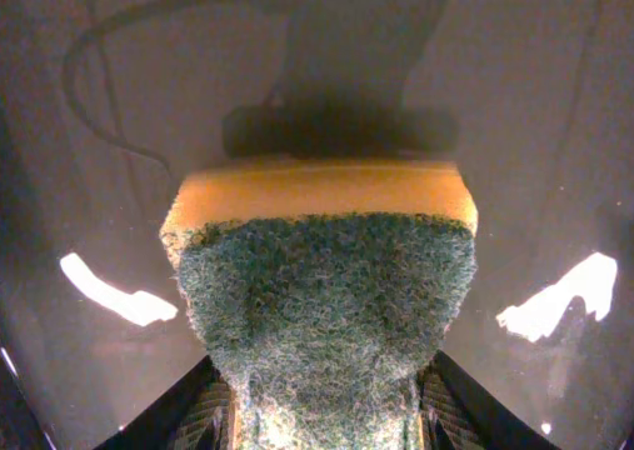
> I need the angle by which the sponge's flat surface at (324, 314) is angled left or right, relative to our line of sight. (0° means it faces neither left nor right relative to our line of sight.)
1 degree right
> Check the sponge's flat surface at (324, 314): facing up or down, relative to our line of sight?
Down
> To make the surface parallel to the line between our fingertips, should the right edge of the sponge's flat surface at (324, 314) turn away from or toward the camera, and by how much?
Turn it 1 degree toward the camera
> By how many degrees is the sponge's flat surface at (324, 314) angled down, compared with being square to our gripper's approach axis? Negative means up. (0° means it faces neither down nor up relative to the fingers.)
0
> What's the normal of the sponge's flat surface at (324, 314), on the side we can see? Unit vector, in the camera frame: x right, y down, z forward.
[0.00, 0.44, -0.90]
